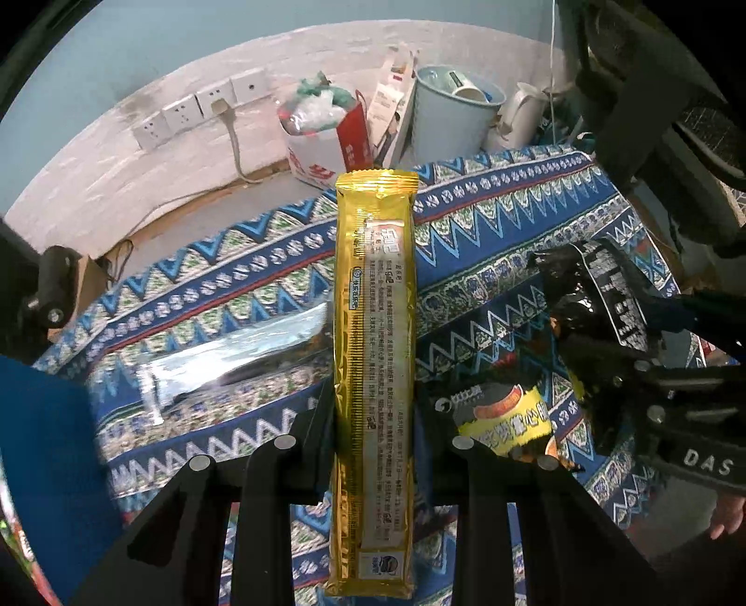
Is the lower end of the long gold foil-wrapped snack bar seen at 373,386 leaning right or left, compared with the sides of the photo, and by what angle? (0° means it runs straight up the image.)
0 deg
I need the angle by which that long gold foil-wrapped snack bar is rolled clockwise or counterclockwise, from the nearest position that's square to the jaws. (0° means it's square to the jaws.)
0 deg
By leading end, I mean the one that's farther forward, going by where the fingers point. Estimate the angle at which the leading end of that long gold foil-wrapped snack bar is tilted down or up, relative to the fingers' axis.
61 deg up
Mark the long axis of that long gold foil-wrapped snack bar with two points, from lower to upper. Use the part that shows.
372,598 and 373,170
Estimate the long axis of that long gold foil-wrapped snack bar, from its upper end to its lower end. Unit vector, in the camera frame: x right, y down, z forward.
(0.00, 0.96, -0.27)
